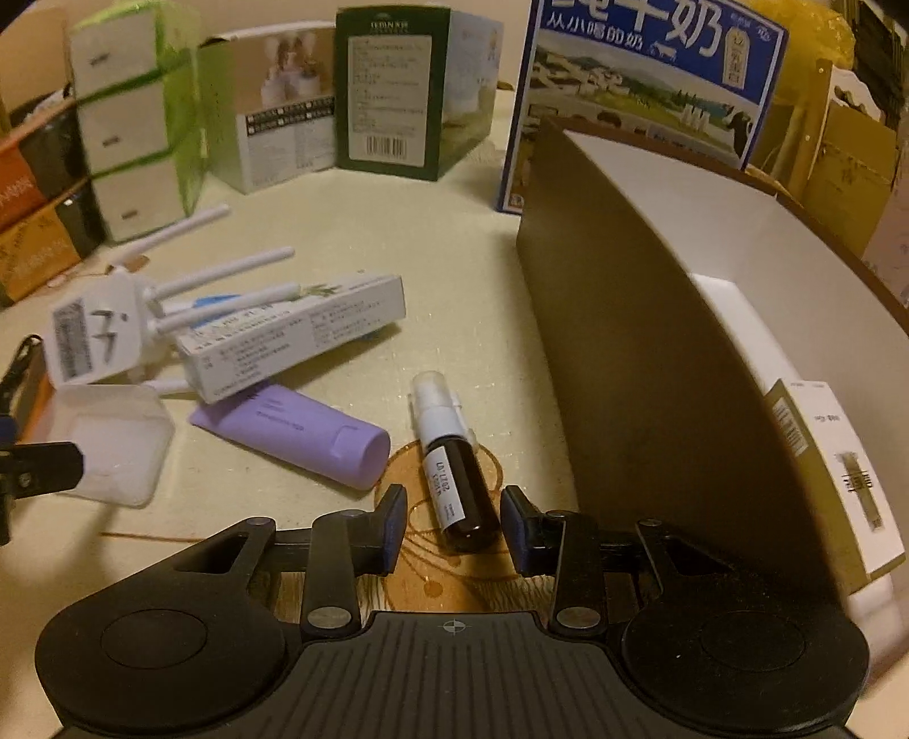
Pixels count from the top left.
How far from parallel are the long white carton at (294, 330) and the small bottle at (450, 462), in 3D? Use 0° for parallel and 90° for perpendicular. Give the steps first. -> Ends: right (404, 288); left (187, 377)
Axis, left to right (right, down, forward): (0.70, -0.38, 0.60)
Other ends: upper (423, 372); lower (478, 551)
Other axis, lower to upper: (-0.25, -0.66, 0.70)
Result: 60°
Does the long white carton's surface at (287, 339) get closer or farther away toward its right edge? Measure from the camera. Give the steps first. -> Normal (right, down, forward): (0.71, 0.26, -0.66)
Result: farther away
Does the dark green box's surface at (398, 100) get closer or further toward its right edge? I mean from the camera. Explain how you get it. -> Normal (right, down, forward): (-0.28, 0.67, -0.69)
Result: closer
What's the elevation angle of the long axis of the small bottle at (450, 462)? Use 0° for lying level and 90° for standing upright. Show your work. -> Ends: upper (423, 372); lower (478, 551)
Axis, lower to upper (right, down, forward): (-0.25, -0.66, 0.70)
Up: (0.09, -0.69, -0.71)
Result: 4°
